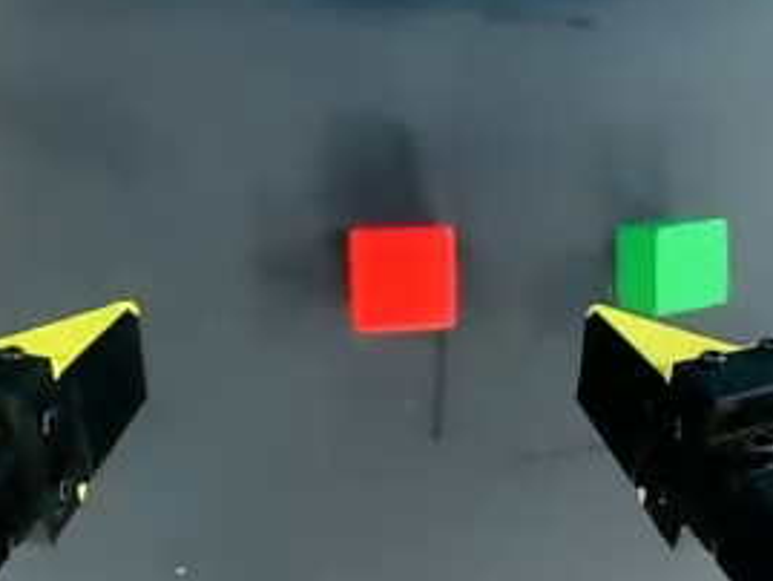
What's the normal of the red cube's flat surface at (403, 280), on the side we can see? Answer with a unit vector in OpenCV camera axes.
[0.10, 0.16, -0.98]
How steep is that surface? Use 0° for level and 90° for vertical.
0°
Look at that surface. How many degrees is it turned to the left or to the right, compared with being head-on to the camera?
7° to the right
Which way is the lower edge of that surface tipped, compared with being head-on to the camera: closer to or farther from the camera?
farther from the camera
